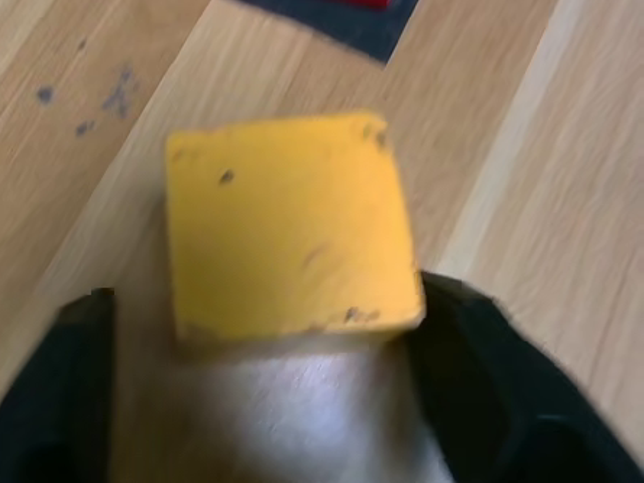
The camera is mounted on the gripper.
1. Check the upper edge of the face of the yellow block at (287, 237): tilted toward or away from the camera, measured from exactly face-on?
Away.
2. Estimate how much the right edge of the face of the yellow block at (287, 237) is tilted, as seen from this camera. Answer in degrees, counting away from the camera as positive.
5
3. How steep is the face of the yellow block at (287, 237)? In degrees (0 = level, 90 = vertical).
3°.
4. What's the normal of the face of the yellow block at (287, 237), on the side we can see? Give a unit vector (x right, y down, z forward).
x=0.13, y=-0.28, z=-0.95
